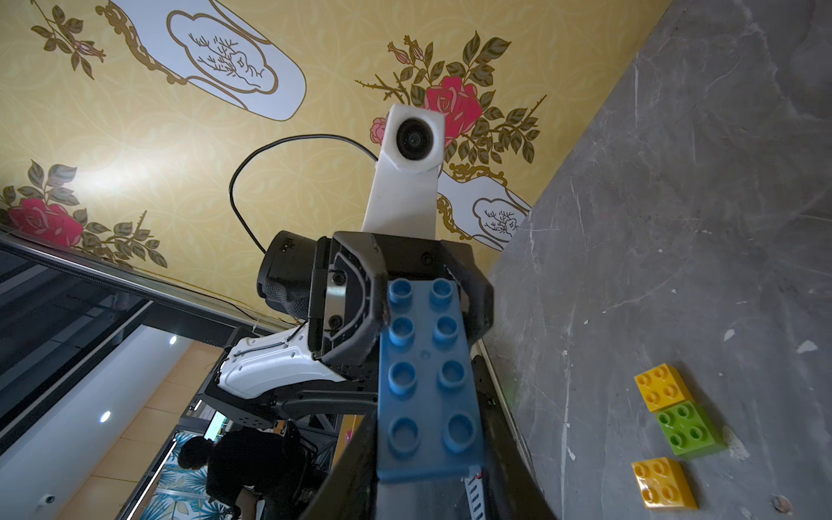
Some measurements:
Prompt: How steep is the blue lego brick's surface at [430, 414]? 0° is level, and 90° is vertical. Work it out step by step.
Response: Normal (right, down, forward): x=0.03, y=-0.58, z=-0.81
Up: x=-0.86, y=-0.41, z=-0.30
Result: 63 deg

